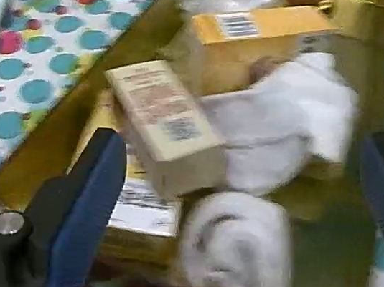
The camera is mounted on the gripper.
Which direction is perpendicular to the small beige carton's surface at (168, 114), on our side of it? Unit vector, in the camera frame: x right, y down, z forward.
[0.06, -0.65, -0.76]
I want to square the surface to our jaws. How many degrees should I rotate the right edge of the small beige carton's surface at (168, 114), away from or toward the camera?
Turn it toward the camera by 7°
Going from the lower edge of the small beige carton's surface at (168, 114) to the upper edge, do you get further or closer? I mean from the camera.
Further
